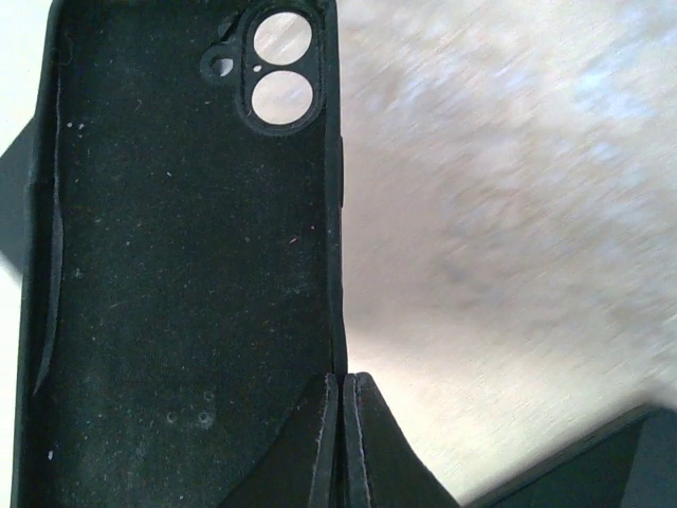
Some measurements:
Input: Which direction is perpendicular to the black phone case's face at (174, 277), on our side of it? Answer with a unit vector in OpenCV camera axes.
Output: x=0.01, y=-0.09, z=-1.00
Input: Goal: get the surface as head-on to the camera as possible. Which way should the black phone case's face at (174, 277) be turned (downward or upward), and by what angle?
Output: Turn it downward by 2 deg
